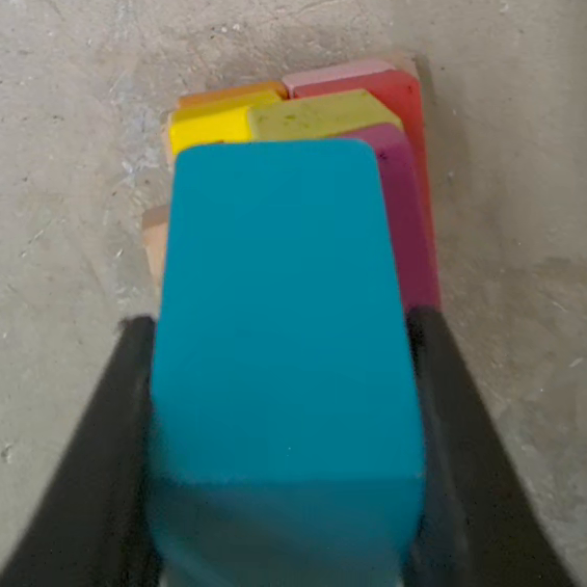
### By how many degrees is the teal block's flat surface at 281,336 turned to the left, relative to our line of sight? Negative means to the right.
-1

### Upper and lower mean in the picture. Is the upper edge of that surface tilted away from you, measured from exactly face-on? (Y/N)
Y

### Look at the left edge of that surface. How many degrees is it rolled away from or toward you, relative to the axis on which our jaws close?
away by 1 deg

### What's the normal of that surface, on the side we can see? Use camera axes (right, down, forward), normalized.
[0.02, -0.48, -0.88]

